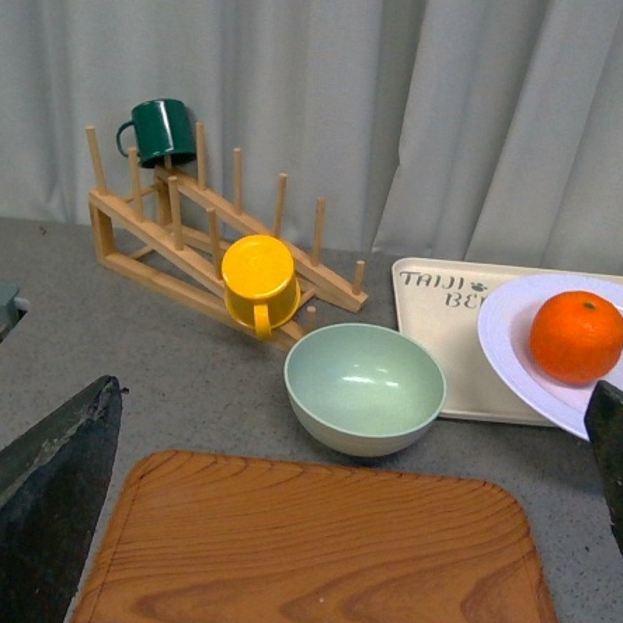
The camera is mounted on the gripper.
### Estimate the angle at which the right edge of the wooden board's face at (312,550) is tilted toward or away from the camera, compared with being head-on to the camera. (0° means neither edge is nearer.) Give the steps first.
Normal (right, down, forward): [0.08, -0.81, -0.57]
Result: Away by 6 degrees.

